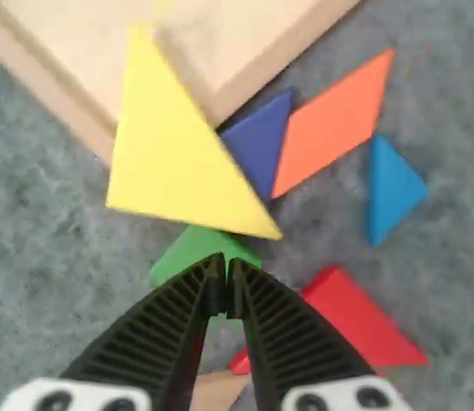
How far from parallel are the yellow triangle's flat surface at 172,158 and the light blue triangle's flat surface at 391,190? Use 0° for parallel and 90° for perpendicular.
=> 3°
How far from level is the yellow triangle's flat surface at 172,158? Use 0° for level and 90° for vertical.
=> 4°
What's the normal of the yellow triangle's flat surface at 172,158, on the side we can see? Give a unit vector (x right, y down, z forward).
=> (0.11, 0.20, -0.97)
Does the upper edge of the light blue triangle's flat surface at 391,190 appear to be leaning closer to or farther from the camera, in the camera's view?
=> closer to the camera
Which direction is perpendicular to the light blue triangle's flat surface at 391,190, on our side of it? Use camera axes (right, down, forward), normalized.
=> (0.07, 0.24, -0.97)
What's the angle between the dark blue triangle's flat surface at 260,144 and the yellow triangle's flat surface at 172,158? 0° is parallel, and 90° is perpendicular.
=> 4°
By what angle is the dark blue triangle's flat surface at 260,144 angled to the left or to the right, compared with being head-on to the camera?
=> to the right by 6°
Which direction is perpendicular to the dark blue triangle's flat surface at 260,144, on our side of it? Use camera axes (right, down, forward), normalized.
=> (0.04, 0.22, -0.98)
